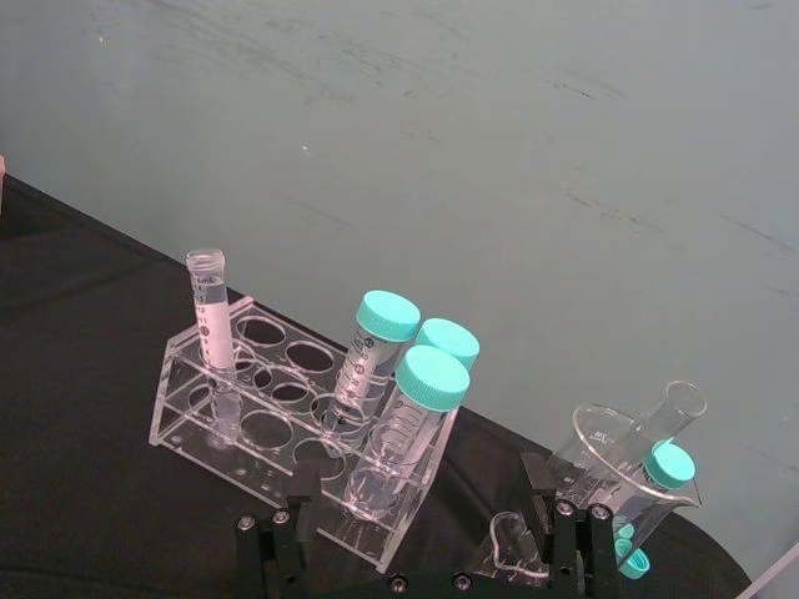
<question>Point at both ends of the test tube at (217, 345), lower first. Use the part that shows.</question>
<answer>(231, 443) and (204, 249)</answer>
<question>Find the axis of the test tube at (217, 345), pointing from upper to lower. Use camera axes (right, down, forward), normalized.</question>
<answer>x=-0.01, y=0.94, z=0.35</answer>
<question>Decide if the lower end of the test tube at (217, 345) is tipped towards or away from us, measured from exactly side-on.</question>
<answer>away from us</answer>
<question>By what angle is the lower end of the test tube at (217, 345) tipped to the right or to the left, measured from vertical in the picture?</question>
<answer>to the right by 8°</answer>
